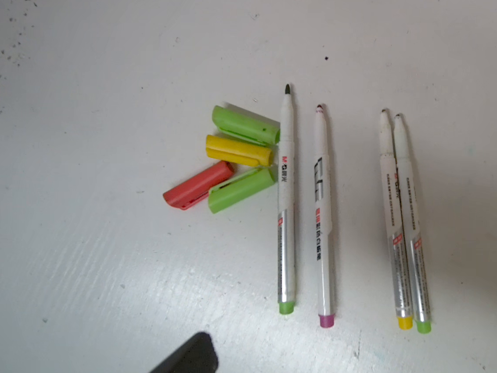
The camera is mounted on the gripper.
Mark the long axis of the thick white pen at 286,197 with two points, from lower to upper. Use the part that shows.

286,314 and 287,84

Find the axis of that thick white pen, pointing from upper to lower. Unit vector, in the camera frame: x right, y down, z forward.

x=-0.01, y=1.00, z=-0.07

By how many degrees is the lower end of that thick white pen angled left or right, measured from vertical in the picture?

0°

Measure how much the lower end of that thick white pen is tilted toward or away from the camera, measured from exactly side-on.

toward the camera by 2°

